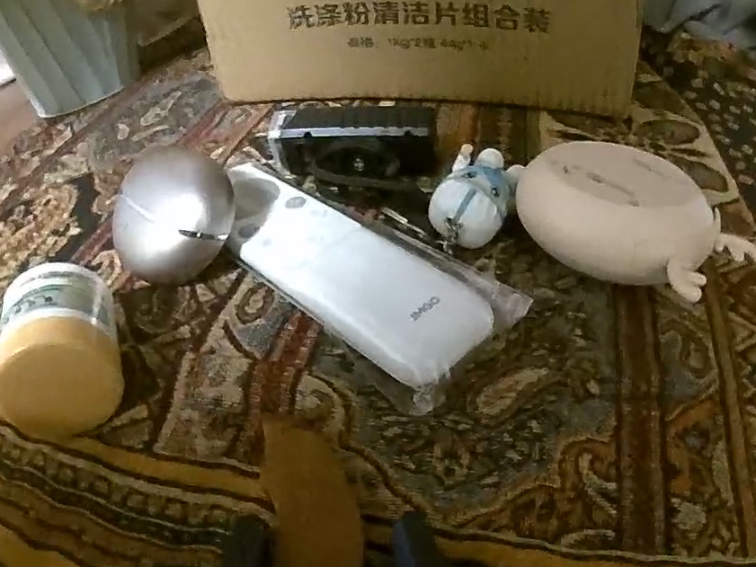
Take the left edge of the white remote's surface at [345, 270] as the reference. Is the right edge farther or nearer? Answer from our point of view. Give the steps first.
Normal (right, down, forward): (-0.16, -0.70, -0.70)
Result: Nearer.
